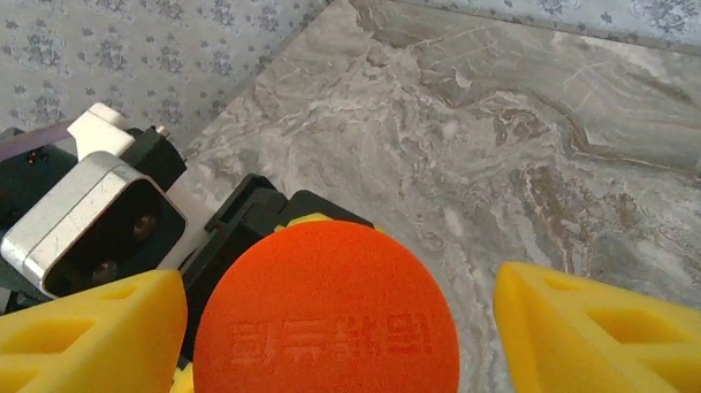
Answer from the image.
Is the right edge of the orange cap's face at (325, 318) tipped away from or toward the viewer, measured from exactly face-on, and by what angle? toward by 4°
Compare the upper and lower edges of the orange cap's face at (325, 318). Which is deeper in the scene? upper
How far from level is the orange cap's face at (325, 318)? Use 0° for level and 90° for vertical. 26°
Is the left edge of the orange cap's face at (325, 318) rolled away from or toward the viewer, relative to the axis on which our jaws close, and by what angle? away by 2°
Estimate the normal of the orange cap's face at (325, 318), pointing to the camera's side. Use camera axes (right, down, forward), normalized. (-0.02, -0.41, -0.91)
